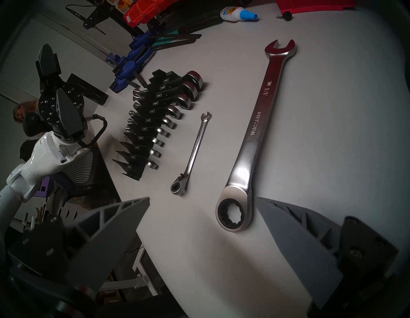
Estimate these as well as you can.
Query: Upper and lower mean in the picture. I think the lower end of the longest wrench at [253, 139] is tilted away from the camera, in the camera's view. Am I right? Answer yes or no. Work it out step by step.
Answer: Ends: lower [224, 229]; upper [280, 37]
Axis, upper to lower (right, down, forward): [-0.34, 0.92, -0.19]
Result: No.
